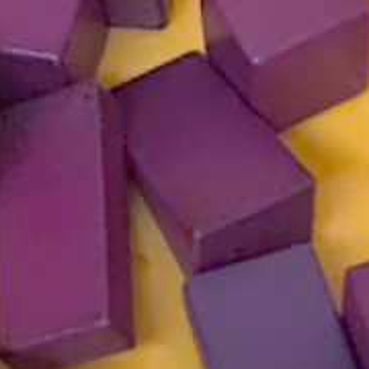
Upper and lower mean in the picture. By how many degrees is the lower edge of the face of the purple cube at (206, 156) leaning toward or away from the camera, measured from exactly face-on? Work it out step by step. Normal (right, down, forward): (-0.23, -0.76, -0.61)
Result: 52° toward
